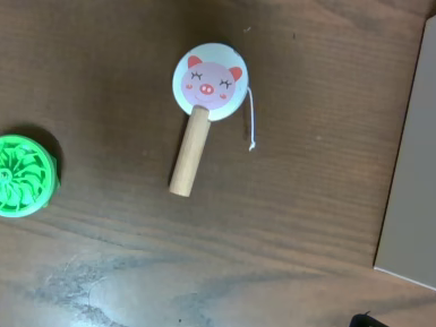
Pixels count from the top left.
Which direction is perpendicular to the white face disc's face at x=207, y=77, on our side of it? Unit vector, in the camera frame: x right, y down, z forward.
x=-0.10, y=-0.09, z=-0.99

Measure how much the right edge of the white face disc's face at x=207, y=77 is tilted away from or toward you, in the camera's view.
8 degrees toward me

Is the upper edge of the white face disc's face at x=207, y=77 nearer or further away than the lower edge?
Further away

